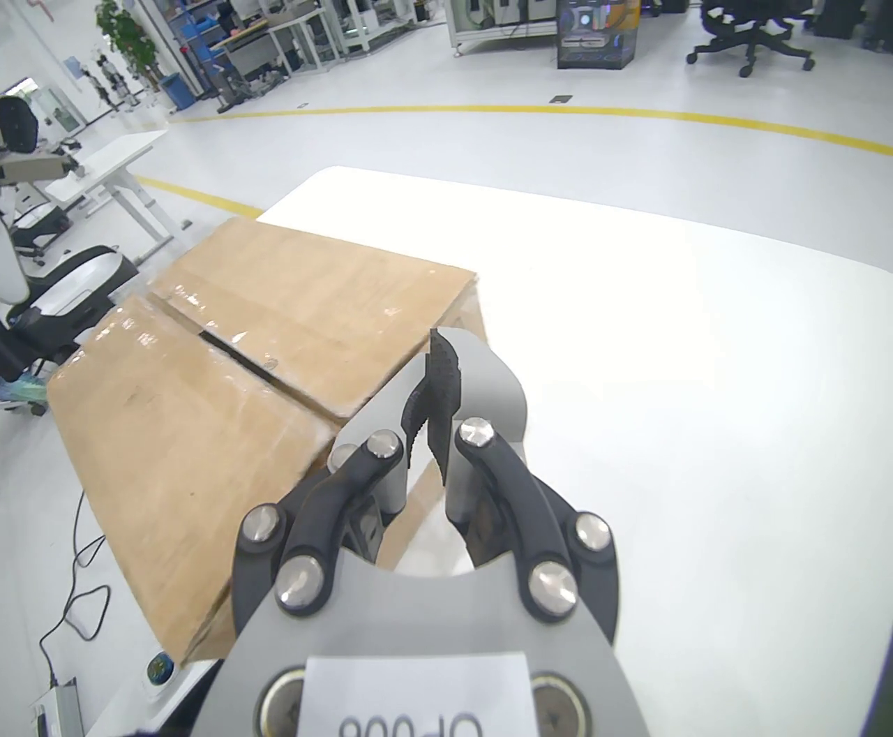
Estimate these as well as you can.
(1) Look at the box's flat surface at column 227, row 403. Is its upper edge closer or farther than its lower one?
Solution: Farther
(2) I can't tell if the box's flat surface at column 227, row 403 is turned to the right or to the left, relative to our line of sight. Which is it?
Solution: Left
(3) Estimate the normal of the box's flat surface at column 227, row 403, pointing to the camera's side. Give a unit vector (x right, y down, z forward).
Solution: [-0.21, -0.52, -0.83]
